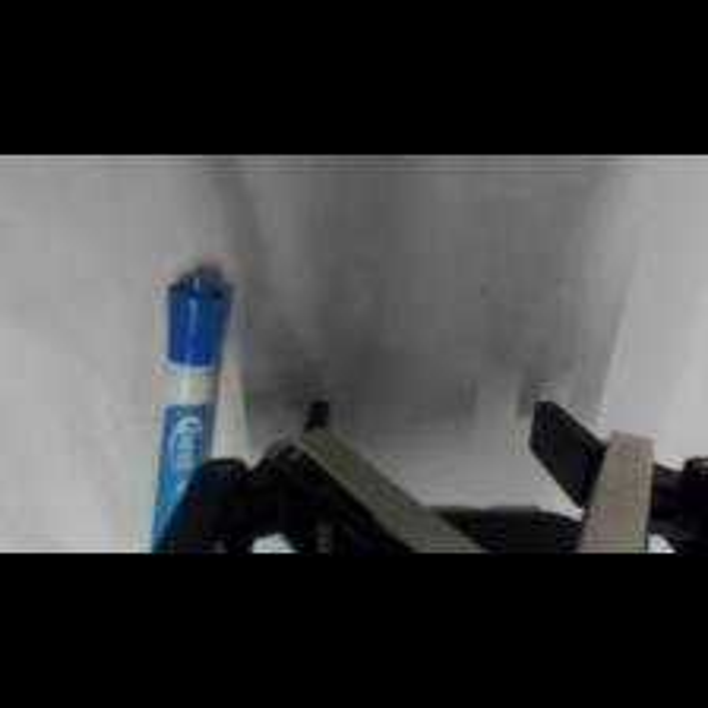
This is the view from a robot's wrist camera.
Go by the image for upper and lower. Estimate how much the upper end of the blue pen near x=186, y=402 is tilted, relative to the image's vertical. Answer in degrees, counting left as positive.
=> -8
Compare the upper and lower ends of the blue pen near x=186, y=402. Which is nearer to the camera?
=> the upper end
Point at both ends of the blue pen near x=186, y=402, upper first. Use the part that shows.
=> x=203, y=276 and x=168, y=540
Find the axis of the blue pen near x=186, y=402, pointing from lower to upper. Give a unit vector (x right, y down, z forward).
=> (0.22, -0.95, -0.22)
